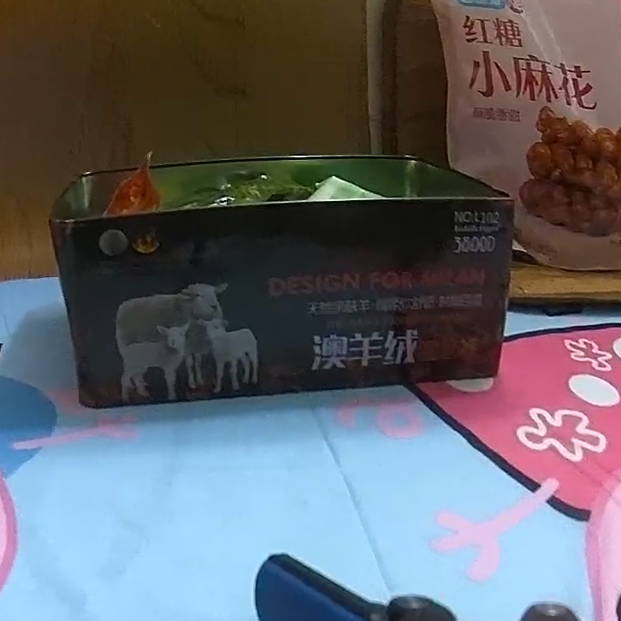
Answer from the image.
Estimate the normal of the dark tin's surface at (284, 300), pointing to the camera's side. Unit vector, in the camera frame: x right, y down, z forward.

(0.24, 0.36, -0.90)

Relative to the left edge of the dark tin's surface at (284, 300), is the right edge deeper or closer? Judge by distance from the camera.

Deeper.

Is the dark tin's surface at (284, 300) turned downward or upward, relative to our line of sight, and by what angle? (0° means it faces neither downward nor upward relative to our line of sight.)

Downward by 20°.

